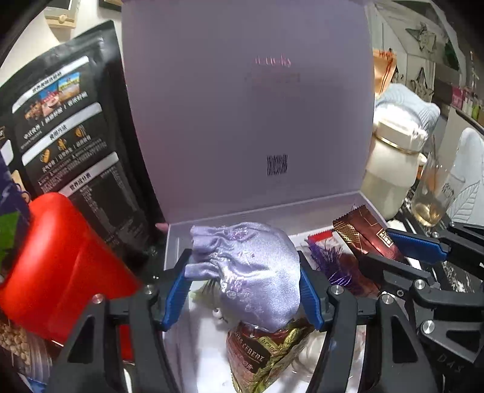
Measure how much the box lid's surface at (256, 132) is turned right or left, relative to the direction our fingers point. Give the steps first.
Normal (right, down, forward): (0.15, 0.53, -0.83)
Fingers: (-0.02, -0.22, 0.97)
Result: 9 deg right
